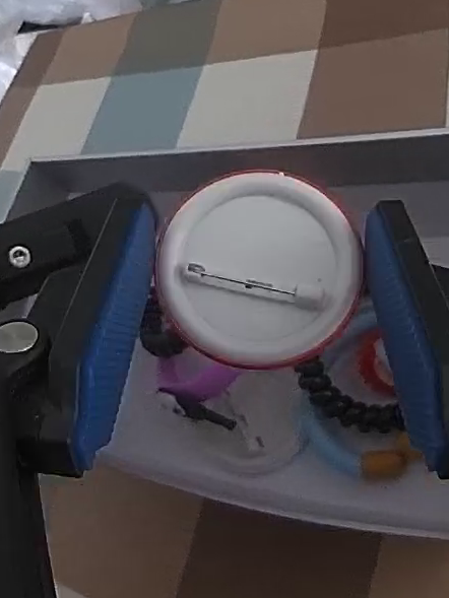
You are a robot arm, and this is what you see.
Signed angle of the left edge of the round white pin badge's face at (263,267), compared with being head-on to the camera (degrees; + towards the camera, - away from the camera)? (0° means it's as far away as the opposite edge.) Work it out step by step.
Normal (right, down, forward): (-0.06, -0.10, -0.99)
Result: 0
